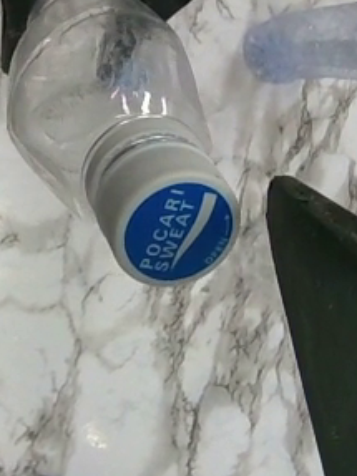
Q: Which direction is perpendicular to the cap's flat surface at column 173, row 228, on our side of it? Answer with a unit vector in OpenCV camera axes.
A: (0.29, 0.53, -0.80)
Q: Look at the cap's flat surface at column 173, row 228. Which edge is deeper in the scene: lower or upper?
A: Lower
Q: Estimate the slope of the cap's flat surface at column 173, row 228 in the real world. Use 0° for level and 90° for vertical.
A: 20 degrees
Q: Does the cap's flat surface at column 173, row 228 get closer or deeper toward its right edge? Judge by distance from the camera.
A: Deeper
